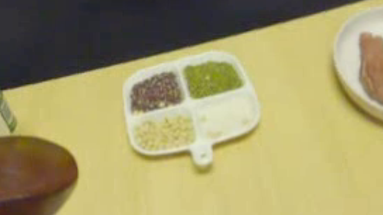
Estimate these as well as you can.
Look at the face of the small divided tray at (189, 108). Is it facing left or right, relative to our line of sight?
Left

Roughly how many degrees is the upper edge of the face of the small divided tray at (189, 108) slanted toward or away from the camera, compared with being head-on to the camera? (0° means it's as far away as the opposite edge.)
44 deg away

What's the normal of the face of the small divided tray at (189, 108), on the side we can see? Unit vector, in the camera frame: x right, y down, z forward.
x=-0.15, y=-0.68, z=-0.72

